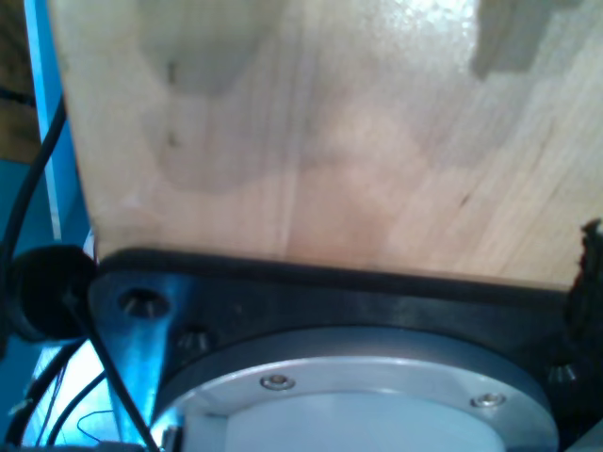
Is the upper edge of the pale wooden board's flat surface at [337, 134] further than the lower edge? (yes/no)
no
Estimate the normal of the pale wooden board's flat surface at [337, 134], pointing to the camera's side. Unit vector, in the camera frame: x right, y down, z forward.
[-0.02, 0.71, -0.70]
